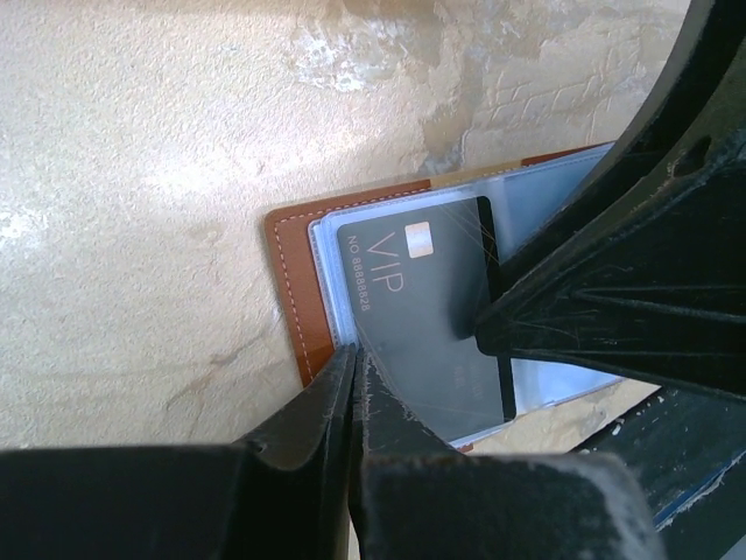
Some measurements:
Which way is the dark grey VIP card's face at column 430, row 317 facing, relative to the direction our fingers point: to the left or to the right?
To the right
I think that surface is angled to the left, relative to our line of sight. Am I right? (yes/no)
No
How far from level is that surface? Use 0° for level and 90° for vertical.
6°
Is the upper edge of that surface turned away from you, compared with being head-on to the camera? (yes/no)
No
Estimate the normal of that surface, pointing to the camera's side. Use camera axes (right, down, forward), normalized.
x=0.30, y=0.11, z=-0.95
